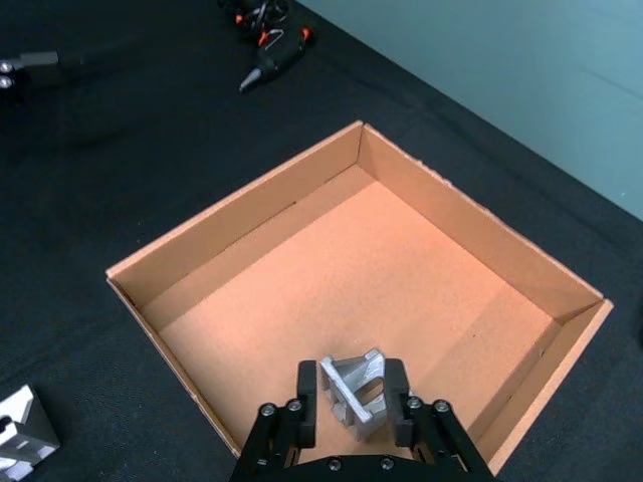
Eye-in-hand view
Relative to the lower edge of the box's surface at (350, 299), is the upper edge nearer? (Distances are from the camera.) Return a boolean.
False

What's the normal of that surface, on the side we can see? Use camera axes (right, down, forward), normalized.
(0.07, -0.56, -0.83)

